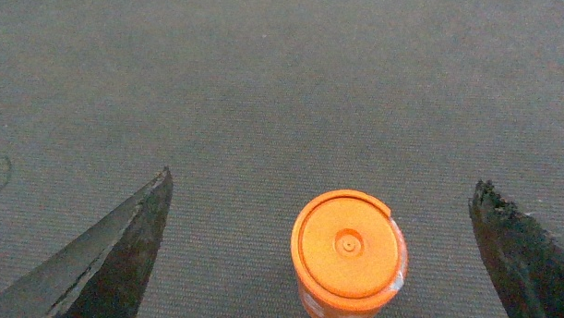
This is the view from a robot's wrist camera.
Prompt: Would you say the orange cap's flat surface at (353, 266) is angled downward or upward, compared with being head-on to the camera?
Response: up

